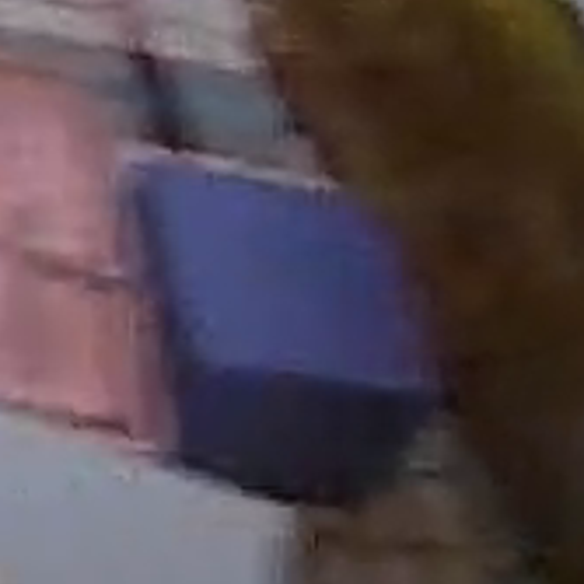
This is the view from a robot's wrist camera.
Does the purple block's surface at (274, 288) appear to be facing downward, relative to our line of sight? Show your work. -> Normal (right, down, forward): [0.42, -0.72, -0.55]
Result: no
